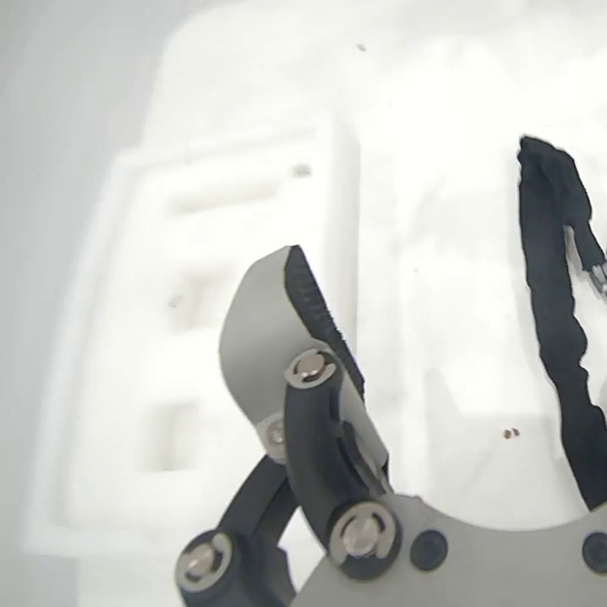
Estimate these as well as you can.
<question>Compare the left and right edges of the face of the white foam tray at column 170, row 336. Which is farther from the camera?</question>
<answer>left</answer>
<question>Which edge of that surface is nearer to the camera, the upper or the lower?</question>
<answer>lower</answer>
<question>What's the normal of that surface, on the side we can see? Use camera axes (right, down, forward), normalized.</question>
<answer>[-0.49, -0.34, -0.80]</answer>
